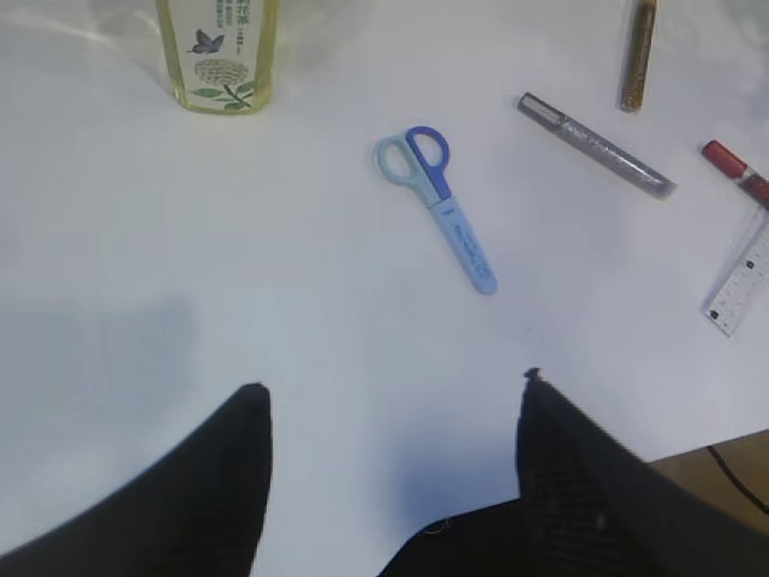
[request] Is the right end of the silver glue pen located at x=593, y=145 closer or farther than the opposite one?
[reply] Farther
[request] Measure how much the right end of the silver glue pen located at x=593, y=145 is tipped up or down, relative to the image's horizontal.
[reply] Down by 32 degrees
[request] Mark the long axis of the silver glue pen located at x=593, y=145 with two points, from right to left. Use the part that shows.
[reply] x=670, y=193 and x=520, y=99
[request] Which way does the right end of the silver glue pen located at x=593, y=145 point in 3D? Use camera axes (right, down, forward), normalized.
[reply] (0.86, 0.51, 0.09)
